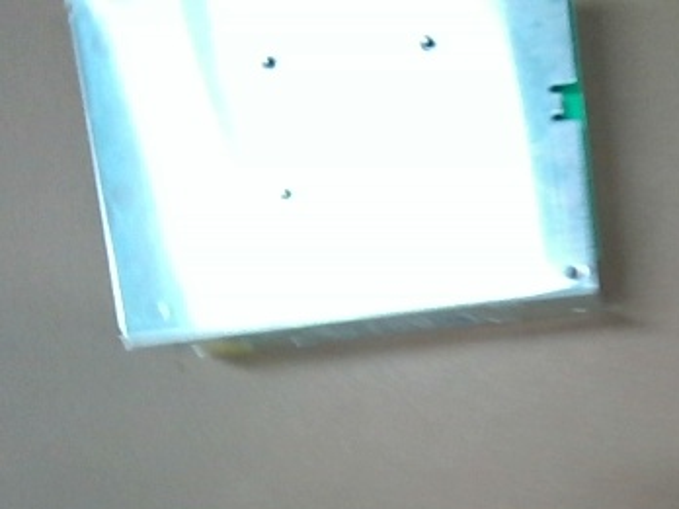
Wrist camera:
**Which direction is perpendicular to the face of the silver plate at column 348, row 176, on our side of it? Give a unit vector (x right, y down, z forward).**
[-0.38, -0.16, -0.91]

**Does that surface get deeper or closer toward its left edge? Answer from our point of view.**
deeper

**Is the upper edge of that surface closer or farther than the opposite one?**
farther

